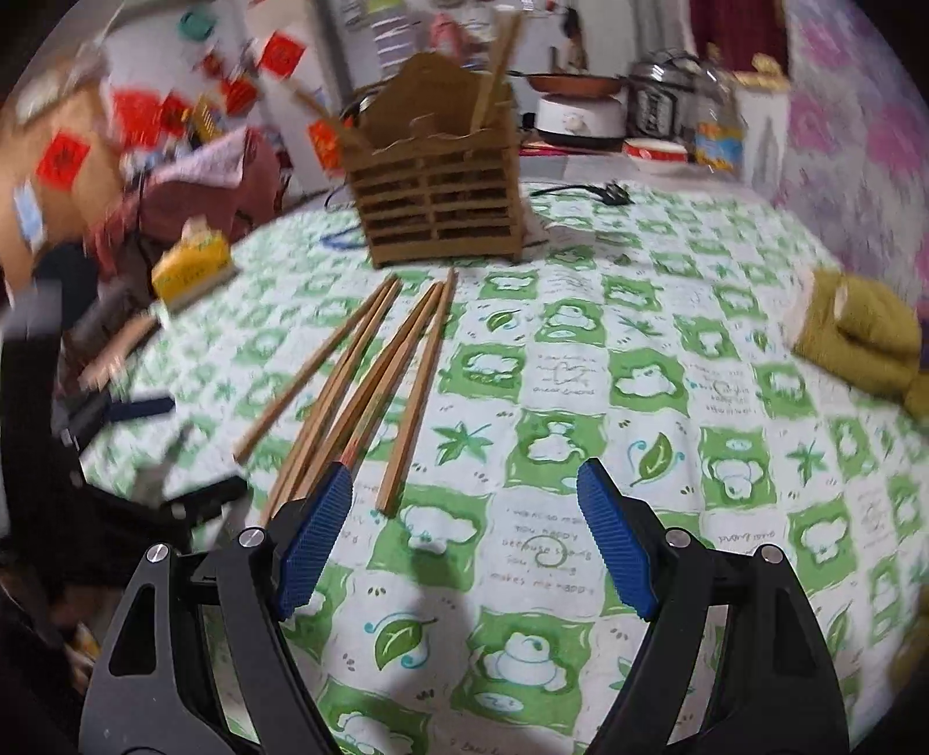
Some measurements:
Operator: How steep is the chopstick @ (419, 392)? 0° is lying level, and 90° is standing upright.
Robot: 0°
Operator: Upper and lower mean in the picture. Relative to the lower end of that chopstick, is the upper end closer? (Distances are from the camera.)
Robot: no
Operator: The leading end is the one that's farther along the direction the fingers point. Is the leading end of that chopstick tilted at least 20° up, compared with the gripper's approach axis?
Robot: yes
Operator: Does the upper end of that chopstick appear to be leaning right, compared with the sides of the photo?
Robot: yes
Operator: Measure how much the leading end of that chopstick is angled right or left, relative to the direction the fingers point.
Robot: 9° right
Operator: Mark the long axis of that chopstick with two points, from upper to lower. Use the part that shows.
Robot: (457, 269) and (384, 515)
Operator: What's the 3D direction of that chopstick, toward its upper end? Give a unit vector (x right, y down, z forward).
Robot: [0.13, -0.70, 0.70]
